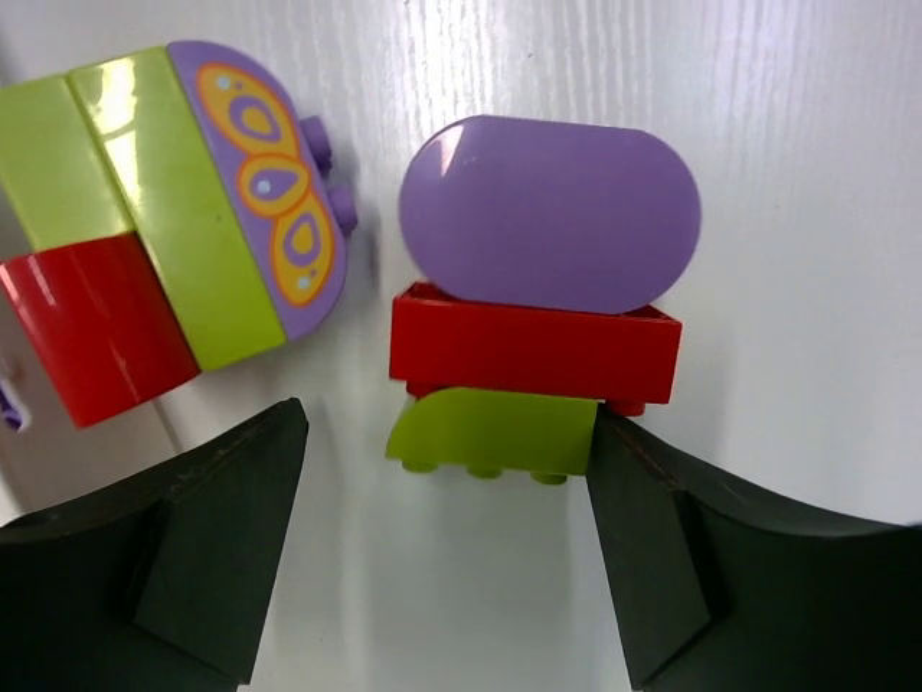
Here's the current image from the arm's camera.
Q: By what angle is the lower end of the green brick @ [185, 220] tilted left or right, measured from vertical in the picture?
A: 23° right
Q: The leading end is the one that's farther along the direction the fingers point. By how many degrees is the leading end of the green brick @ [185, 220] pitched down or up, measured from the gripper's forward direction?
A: 52° up
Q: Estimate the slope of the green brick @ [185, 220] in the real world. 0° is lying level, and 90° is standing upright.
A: 1°
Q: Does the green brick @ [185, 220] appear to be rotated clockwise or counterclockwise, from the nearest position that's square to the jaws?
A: counterclockwise
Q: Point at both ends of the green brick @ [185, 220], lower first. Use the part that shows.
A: [242, 358] and [115, 55]
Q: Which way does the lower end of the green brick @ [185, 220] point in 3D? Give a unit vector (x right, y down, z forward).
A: (0.32, 0.93, 0.19)
